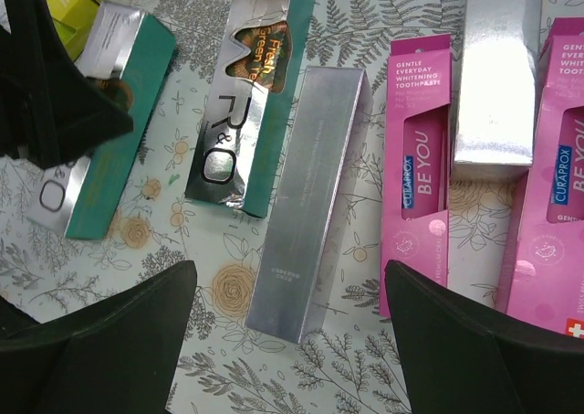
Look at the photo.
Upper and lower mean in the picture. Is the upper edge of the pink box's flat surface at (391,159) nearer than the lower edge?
No
